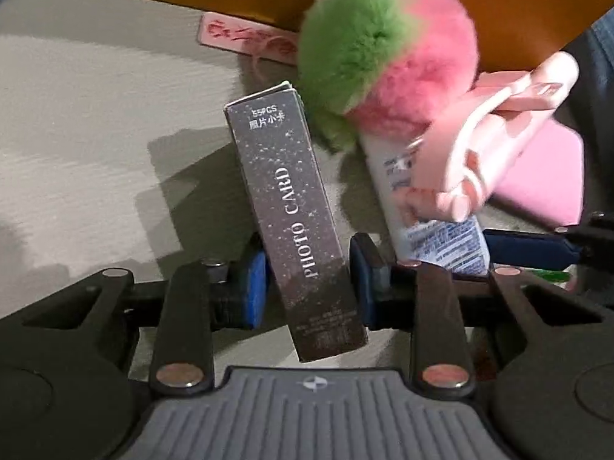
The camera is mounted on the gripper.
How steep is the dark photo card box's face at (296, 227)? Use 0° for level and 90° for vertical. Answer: 28 deg
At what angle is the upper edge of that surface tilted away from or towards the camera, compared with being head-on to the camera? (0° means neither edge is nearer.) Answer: 2 deg towards
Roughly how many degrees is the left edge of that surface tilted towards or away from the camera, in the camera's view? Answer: 2 deg away
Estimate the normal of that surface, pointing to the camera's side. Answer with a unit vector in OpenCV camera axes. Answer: [-0.02, 0.05, -1.00]
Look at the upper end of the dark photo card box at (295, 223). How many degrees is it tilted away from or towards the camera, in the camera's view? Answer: 1 deg towards
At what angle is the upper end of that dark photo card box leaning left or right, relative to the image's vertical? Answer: 15 deg left
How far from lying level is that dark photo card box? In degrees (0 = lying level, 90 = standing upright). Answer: 9 deg
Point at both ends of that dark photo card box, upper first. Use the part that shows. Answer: (261, 89) and (332, 355)
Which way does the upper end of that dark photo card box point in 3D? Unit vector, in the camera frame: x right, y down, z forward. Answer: [-0.26, -0.97, -0.03]
